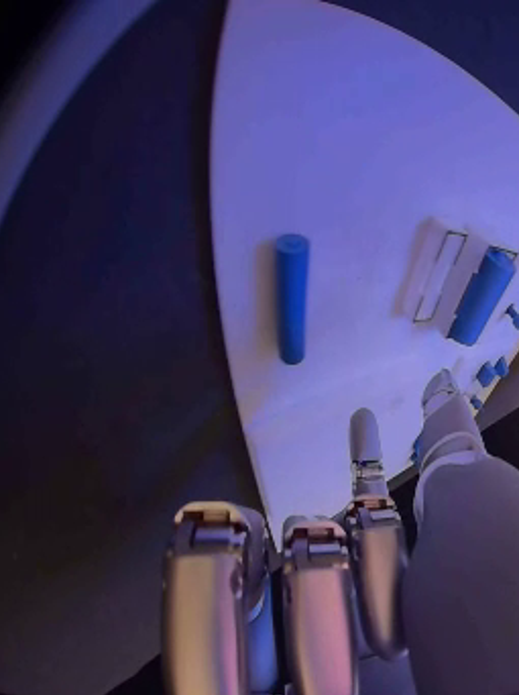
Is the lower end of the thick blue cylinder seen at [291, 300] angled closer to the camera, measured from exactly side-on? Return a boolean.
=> False
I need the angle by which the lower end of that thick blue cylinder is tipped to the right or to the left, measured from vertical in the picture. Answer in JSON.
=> {"direction": "none", "degrees": 0}
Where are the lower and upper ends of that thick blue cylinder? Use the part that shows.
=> [292, 364] and [293, 235]
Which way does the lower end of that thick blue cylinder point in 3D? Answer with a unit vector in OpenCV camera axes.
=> [0.12, 0.75, 0.65]
